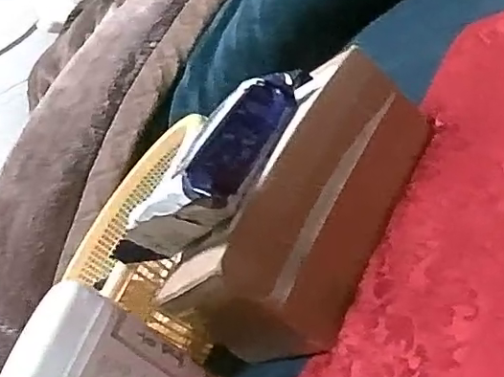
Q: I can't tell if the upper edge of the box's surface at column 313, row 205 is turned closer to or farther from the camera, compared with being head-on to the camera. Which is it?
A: Farther.
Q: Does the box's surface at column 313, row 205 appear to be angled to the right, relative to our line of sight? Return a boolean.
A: True
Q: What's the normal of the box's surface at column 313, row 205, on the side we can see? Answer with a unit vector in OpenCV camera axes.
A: x=0.47, y=-0.29, z=-0.83
